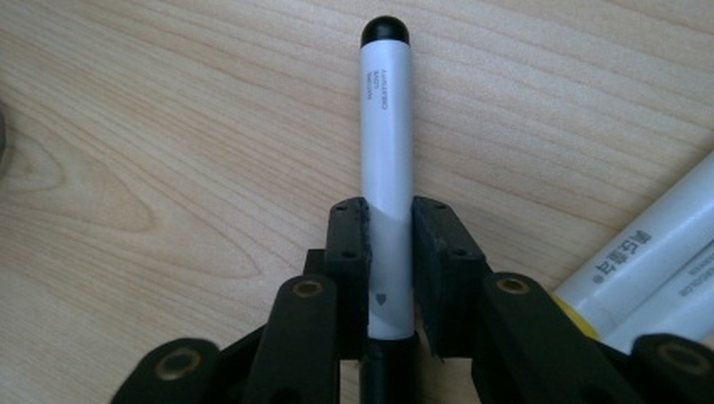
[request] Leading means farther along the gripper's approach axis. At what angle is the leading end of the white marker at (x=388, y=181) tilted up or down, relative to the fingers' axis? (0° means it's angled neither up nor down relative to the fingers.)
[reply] 73° up
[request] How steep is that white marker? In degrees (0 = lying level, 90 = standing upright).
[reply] 4°
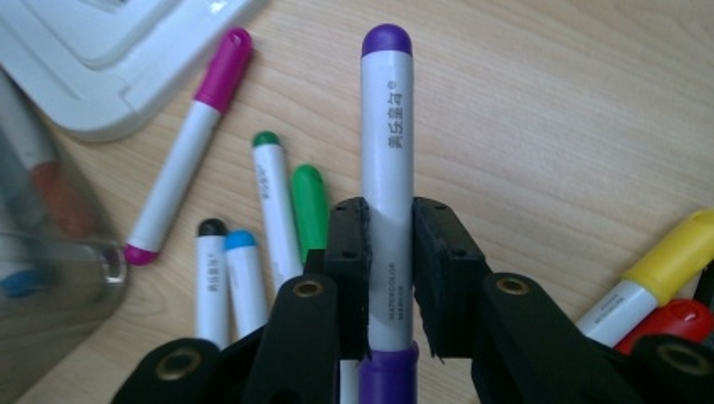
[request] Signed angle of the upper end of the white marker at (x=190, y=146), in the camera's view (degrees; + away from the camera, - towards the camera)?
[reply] 3
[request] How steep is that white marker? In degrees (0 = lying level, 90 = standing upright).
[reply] 1°
